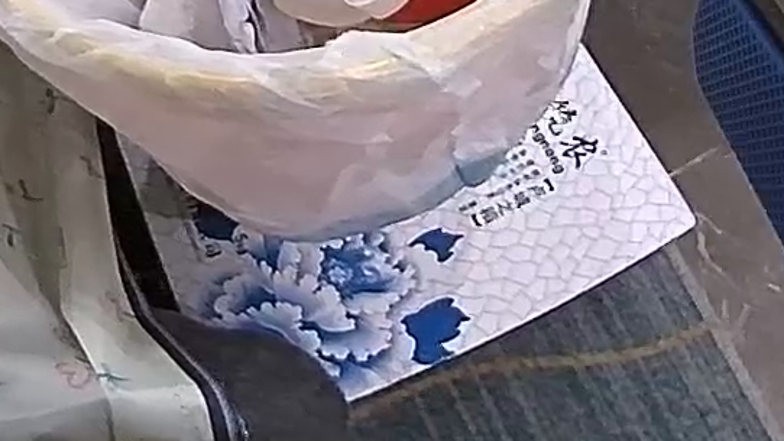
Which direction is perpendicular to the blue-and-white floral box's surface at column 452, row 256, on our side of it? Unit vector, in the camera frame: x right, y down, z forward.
[0.00, -0.23, -0.97]
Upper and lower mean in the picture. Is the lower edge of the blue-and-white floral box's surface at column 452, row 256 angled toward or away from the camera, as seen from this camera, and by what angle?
11 degrees toward
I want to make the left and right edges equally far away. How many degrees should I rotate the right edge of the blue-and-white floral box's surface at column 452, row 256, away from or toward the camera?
Turn it 4 degrees toward the camera
